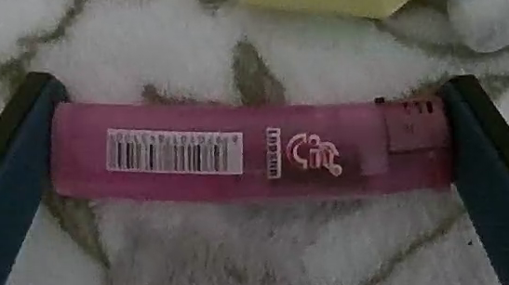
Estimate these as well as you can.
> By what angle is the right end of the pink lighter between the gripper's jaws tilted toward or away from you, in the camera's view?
0°.
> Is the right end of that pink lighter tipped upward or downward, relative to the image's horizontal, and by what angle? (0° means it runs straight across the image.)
0°.
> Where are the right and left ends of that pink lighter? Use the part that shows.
(451, 144) and (51, 146)
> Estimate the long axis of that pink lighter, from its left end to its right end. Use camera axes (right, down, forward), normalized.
(1.00, 0.00, 0.01)
